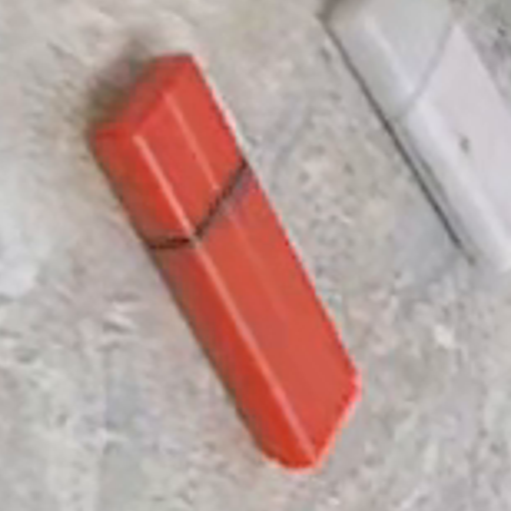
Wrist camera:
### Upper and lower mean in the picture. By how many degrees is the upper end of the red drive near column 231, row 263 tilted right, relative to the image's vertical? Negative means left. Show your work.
Ends: upper column 129, row 76; lower column 333, row 451
Result: -29

